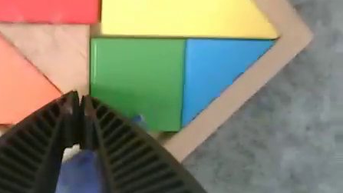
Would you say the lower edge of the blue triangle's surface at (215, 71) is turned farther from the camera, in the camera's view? yes
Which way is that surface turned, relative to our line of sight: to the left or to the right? right
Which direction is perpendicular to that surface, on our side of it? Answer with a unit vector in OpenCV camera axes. [0.29, 0.29, -0.91]
